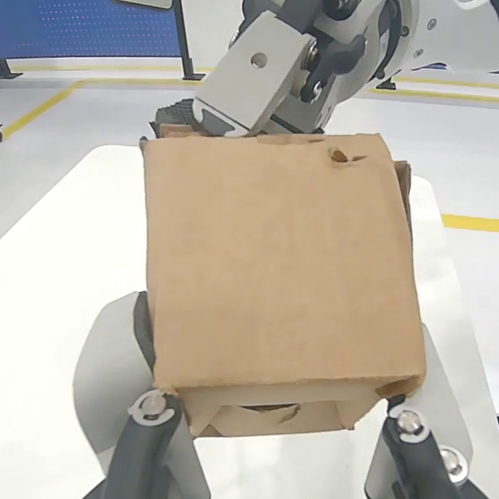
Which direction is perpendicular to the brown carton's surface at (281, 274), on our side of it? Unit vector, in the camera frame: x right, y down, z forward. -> [-0.04, -0.45, -0.89]
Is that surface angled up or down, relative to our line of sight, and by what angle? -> up by 23°
